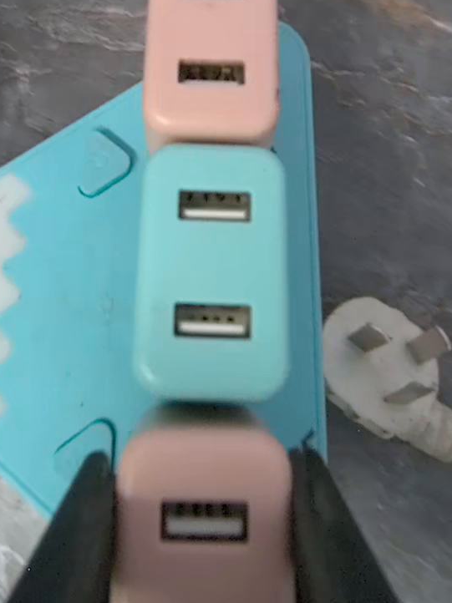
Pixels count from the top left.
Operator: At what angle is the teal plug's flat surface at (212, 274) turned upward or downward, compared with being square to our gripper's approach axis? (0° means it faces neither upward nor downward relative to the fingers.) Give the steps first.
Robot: Normal (right, down, forward): [0.11, -0.08, -0.99]
Fingers: [-0.04, -0.62, 0.78]
Result: 43 degrees up.
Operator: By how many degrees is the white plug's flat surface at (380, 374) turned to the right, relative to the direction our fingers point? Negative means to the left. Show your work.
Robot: Normal (right, down, forward): [0.03, 0.02, -1.00]
Fingers: [-0.04, -0.62, 0.78]
Result: -2
